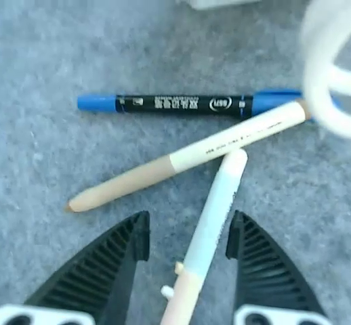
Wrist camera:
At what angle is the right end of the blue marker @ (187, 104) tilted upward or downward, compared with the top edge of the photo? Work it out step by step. Ends: right (301, 104); left (77, 104)
Result: 0°.
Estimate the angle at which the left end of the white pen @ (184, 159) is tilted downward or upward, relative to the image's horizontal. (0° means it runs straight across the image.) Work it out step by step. Ends: left (66, 209); right (306, 107)
Result: 23° down.
